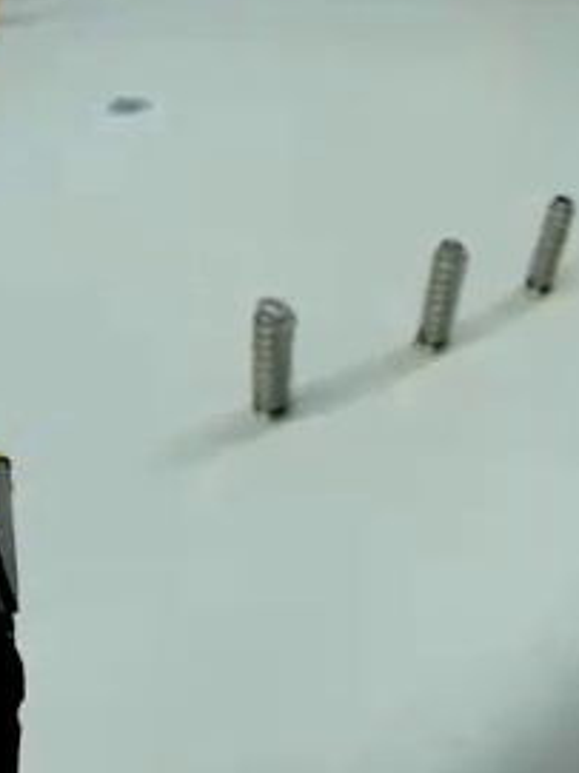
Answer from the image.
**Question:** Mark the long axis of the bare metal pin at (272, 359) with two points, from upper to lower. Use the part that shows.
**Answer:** (275, 300) and (270, 417)

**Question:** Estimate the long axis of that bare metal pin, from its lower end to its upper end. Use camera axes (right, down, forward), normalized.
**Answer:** x=0.05, y=-0.68, z=-0.73

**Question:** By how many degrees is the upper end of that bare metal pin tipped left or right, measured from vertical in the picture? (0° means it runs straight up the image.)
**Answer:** 2° right

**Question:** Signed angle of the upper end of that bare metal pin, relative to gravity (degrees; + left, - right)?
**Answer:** -2

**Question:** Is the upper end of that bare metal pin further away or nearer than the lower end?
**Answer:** nearer

